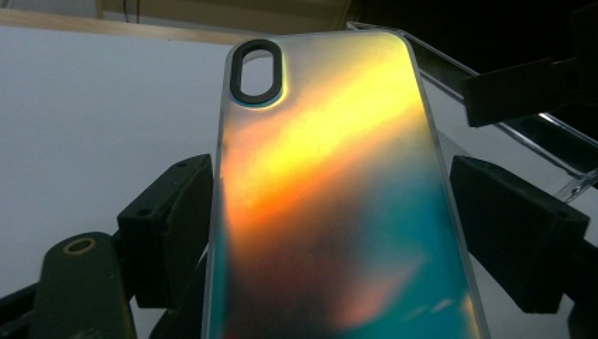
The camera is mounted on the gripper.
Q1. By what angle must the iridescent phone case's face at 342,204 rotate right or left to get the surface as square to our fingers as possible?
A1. turn it right by 1°

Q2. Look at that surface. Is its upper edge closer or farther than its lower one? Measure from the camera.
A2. farther

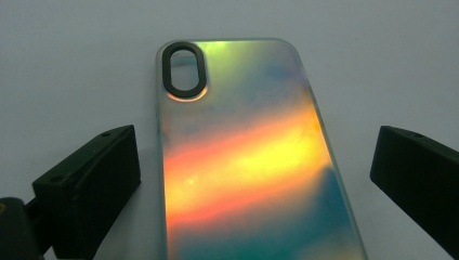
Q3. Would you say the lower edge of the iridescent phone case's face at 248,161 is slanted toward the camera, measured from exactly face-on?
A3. yep

